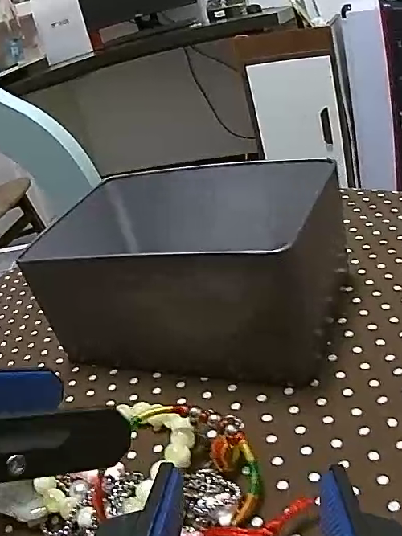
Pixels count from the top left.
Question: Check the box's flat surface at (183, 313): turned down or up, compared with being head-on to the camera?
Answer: Down

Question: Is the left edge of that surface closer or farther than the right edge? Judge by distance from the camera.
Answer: Farther

